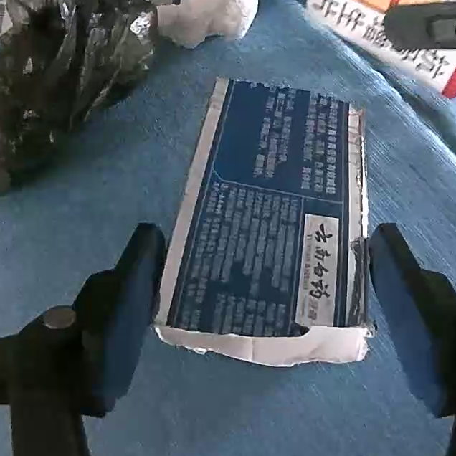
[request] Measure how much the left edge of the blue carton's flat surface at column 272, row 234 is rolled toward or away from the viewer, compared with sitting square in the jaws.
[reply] toward by 4°
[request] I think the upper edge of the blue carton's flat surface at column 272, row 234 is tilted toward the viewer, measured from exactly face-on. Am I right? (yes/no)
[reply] no
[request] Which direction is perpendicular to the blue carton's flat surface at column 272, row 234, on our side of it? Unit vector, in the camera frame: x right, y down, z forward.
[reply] (0.01, -0.49, -0.87)
